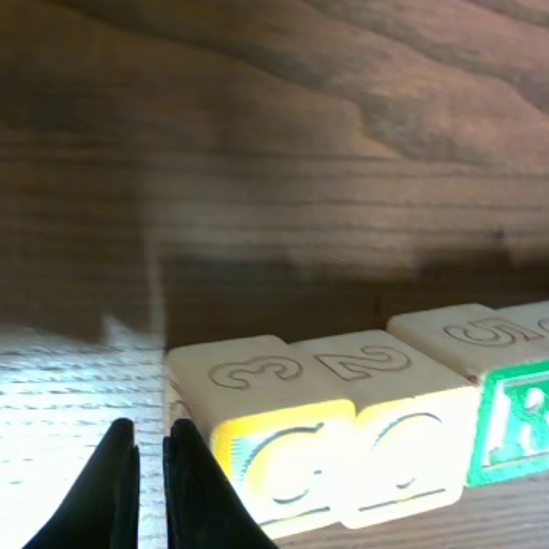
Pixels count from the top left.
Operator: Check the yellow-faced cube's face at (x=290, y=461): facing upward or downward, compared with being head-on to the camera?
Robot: down
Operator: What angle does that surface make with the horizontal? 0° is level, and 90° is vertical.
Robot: 1°
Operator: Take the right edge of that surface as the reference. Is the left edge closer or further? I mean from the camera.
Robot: closer
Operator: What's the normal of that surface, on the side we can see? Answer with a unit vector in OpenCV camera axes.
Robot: [0.45, 0.27, -0.85]
